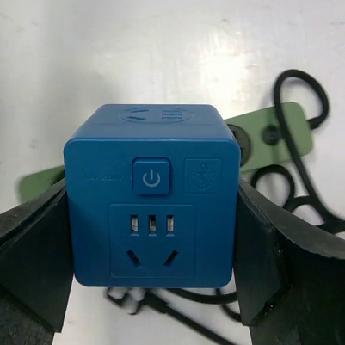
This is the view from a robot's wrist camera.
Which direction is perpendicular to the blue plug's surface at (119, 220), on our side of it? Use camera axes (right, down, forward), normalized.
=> (0.01, 0.34, -0.94)
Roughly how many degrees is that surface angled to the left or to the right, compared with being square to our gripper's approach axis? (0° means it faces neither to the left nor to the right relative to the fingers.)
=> right by 1 deg
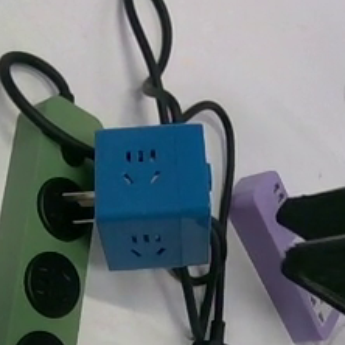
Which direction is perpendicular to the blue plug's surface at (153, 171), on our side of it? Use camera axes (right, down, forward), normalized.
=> (-0.03, -0.53, -0.85)
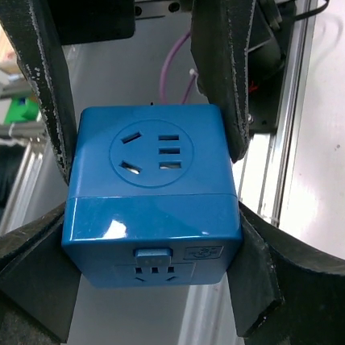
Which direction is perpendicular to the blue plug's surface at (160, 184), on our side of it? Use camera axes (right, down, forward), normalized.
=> (0.01, -0.52, -0.86)
